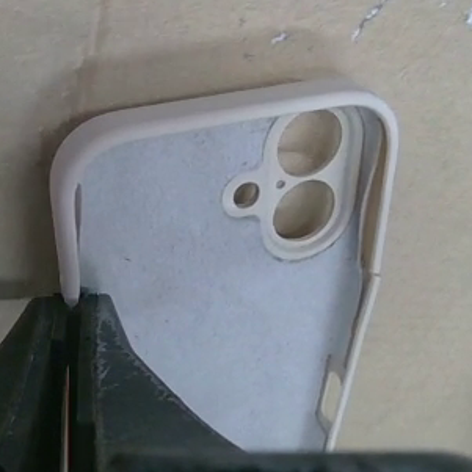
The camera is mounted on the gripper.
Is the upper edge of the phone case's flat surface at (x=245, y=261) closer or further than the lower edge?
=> Closer.
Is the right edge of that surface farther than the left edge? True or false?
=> True.
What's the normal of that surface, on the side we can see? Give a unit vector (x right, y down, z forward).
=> [0.40, 0.51, -0.76]
